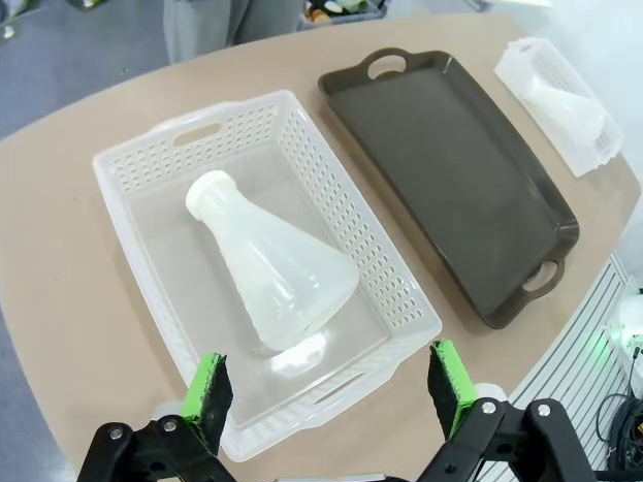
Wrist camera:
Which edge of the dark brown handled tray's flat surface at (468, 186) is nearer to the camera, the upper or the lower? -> Lower
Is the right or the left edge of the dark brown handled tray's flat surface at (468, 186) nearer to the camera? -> Left
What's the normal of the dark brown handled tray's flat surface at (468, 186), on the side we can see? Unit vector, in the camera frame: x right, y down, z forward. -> [0.25, -0.36, -0.90]
